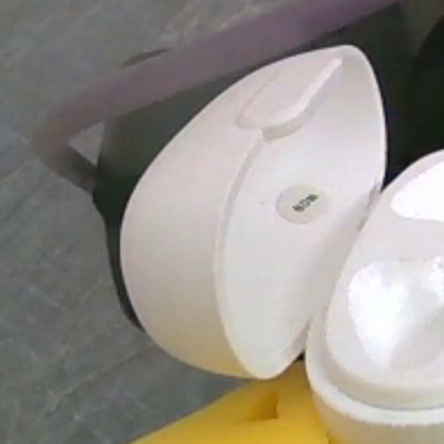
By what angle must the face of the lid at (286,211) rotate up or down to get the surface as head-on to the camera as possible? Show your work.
Normal (right, down, forward): x=0.83, y=-0.02, z=-0.55
Result: Turn it 3 degrees down.
